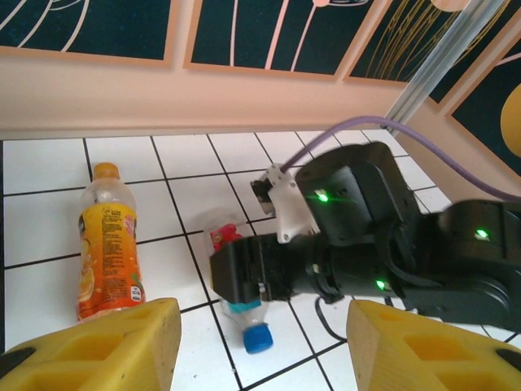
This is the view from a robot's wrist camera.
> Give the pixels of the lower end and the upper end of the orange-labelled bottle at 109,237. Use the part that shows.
110,316 and 108,162
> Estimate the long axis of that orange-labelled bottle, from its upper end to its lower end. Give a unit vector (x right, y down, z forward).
x=0.29, y=0.76, z=-0.58
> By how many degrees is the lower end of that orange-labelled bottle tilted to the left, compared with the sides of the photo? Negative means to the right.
-1
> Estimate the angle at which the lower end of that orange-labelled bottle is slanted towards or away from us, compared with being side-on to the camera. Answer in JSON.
{"direction": "towards", "degrees": 35}
